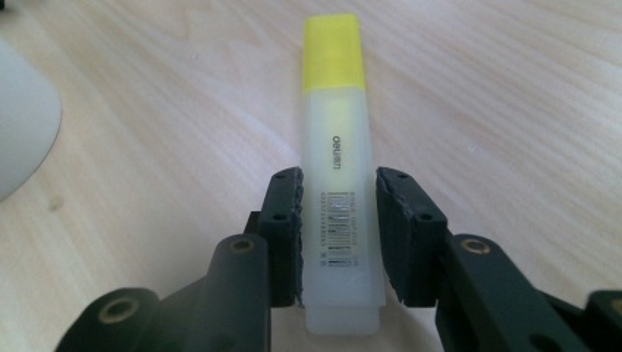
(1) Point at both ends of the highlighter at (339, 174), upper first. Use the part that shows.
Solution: (334, 14) and (344, 334)
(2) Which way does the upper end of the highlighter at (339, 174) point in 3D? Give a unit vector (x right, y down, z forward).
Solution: (0.01, -0.92, 0.39)
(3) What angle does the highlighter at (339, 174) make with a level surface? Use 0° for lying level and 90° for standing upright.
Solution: 3 degrees
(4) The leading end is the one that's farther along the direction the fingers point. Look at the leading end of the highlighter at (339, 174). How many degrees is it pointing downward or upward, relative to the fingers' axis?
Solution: 49 degrees up
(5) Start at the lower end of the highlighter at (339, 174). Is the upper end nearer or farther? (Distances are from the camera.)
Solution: Farther
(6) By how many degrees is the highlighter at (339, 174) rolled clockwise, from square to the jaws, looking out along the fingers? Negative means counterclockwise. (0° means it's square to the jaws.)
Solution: 0
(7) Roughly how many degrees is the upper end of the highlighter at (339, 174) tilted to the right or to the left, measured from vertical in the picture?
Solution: 2 degrees left
